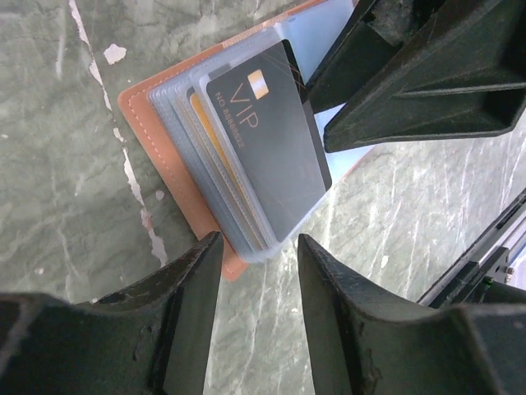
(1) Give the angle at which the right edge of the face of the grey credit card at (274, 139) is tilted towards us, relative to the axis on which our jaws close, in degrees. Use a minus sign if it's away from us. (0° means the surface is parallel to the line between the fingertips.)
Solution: -43
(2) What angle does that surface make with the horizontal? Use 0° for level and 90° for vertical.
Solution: 5 degrees
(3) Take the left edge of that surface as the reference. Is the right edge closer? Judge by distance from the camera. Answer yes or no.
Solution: no
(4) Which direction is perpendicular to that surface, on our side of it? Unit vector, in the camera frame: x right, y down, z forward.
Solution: x=0.67, y=0.11, z=-0.73
